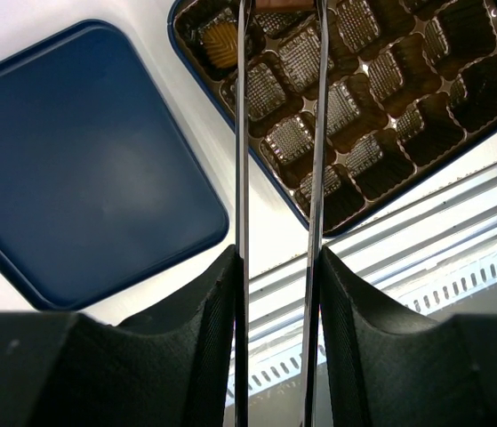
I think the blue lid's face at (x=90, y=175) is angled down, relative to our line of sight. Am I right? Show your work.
Normal (right, down, forward): x=0.05, y=0.37, z=-0.93
Result: Yes.
